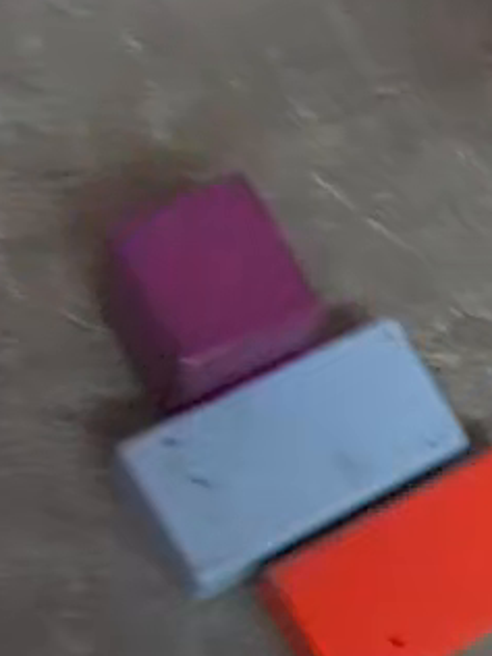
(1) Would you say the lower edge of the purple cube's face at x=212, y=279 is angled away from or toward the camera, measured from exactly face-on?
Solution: toward
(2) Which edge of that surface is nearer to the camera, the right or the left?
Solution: left
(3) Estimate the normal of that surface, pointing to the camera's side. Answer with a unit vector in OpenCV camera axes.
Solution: [0.15, -0.42, -0.89]
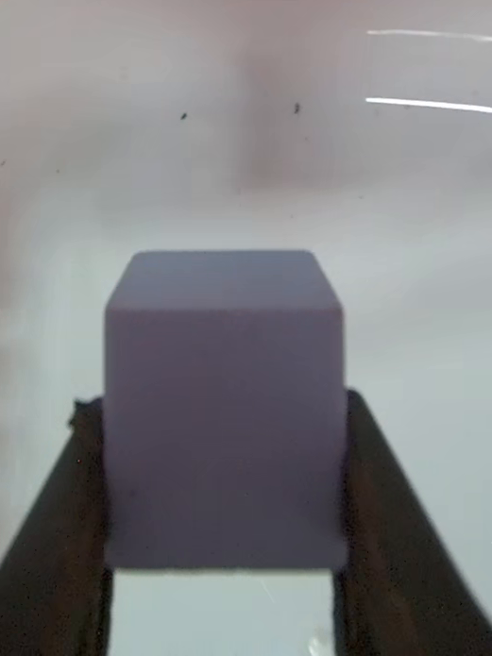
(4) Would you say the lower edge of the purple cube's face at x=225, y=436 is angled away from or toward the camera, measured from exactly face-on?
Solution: away
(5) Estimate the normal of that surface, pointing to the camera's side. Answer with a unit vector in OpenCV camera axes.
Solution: [0.05, 0.29, -0.96]
